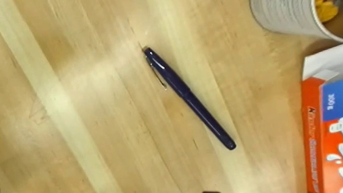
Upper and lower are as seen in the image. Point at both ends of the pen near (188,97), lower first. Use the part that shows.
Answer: (234,148) and (145,48)
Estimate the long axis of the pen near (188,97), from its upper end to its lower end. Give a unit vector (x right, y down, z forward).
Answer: x=0.61, y=0.70, z=0.37
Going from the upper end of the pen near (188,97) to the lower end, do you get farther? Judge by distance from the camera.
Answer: Yes
